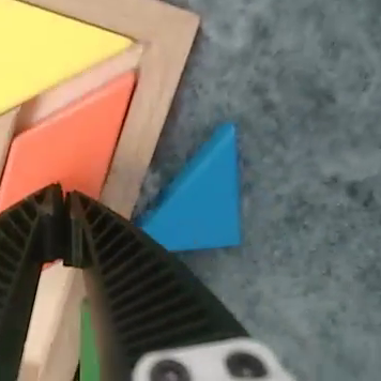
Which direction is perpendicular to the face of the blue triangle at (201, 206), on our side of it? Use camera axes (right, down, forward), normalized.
[0.22, 0.32, -0.92]
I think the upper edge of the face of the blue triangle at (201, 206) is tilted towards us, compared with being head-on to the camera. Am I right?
yes
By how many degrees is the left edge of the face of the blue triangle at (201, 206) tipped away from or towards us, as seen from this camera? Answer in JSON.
{"direction": "towards", "degrees": 15}
